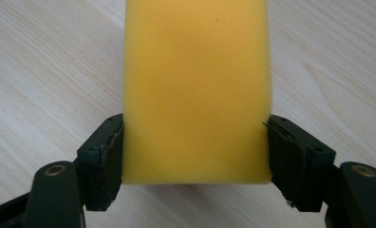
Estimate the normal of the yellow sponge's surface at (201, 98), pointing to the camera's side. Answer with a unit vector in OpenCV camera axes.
(0.04, -0.07, -1.00)

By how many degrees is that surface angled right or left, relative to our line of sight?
6 degrees right

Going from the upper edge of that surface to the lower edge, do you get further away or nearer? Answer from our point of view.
nearer

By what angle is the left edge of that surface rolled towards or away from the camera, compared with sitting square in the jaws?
1 degree away

